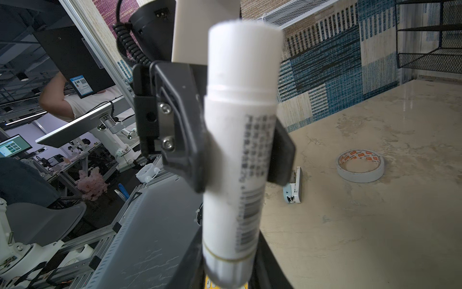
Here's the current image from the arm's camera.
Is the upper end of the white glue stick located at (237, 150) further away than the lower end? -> No.
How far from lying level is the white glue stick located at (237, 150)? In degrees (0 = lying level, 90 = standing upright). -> 59 degrees.
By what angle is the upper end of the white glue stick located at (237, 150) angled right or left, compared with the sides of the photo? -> Right by 5 degrees.
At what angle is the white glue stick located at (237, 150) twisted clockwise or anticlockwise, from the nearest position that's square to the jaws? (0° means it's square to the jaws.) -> Clockwise by 5 degrees.
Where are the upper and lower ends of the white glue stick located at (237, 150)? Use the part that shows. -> (250, 21) and (224, 288)
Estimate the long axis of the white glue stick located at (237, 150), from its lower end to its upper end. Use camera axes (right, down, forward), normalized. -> (0.09, -0.96, -0.26)
